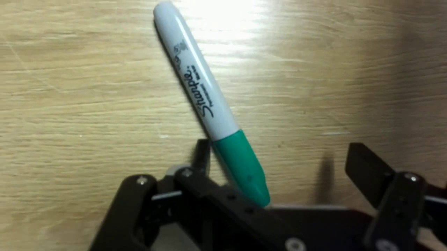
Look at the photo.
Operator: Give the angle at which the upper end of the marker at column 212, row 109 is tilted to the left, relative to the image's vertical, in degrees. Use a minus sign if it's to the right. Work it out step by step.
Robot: Ends: upper column 156, row 4; lower column 264, row 206
Result: 28
